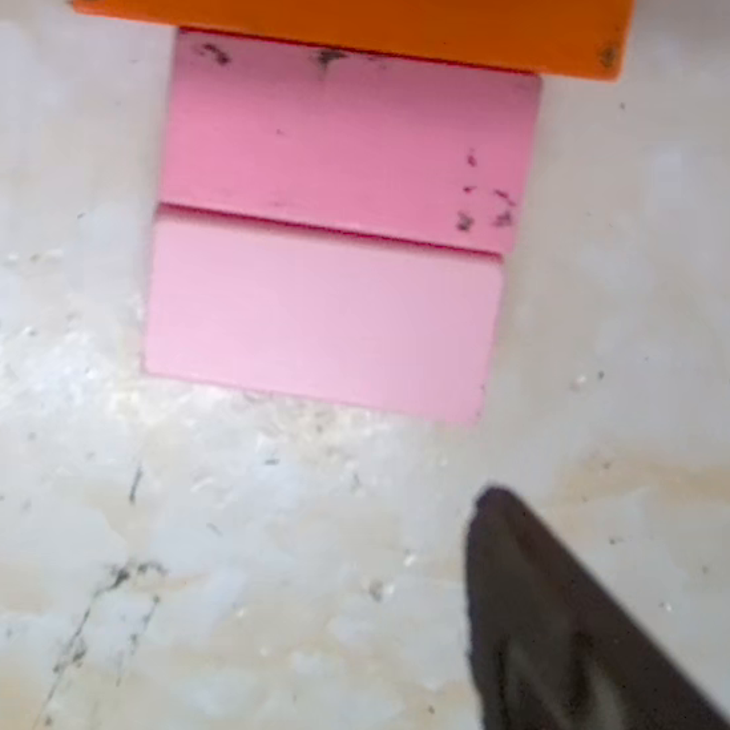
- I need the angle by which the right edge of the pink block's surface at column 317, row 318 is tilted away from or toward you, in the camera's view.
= 6° away.
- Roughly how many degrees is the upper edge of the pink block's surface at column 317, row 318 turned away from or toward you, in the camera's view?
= 26° toward.
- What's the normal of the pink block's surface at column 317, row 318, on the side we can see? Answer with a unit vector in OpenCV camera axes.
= x=0.14, y=0.47, z=-0.87
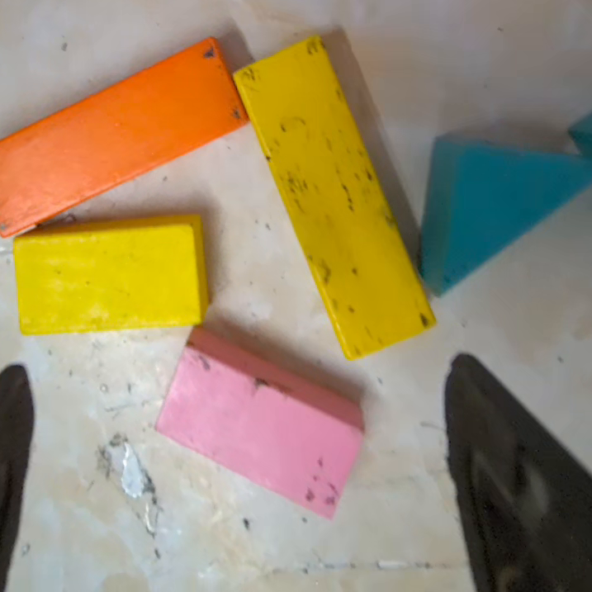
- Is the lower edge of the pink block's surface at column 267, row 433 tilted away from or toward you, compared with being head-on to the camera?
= Away.
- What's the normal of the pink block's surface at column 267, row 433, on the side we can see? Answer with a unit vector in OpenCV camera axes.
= x=0.01, y=0.32, z=-0.95
